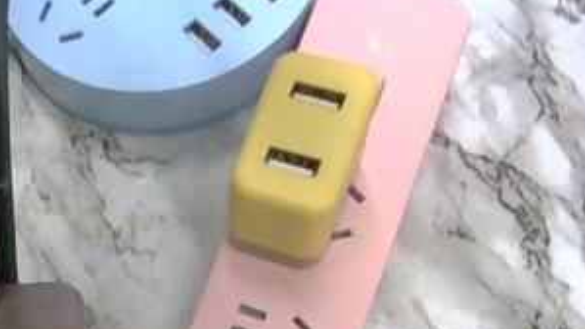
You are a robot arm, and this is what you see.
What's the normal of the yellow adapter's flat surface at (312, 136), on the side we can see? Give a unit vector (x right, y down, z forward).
(0.04, -0.41, -0.91)

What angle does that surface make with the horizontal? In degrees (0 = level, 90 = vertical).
1°

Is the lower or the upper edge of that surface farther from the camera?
the upper edge

